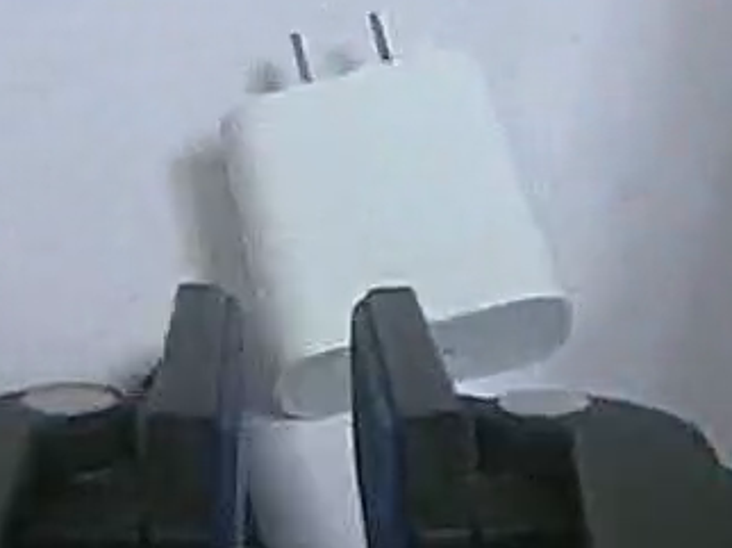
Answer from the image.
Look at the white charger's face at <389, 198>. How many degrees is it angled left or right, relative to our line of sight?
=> left by 5 degrees
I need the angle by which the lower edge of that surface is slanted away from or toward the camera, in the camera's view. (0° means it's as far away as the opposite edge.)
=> toward the camera by 25 degrees
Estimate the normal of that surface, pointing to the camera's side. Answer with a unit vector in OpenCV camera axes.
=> [-0.09, -0.38, -0.92]
